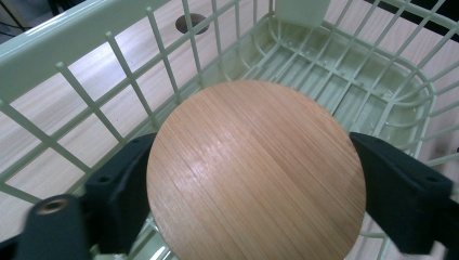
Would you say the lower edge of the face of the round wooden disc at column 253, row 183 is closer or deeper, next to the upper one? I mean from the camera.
closer
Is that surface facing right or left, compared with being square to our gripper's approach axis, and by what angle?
1 degree right
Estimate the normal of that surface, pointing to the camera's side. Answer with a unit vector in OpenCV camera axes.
(0.01, -0.36, -0.93)
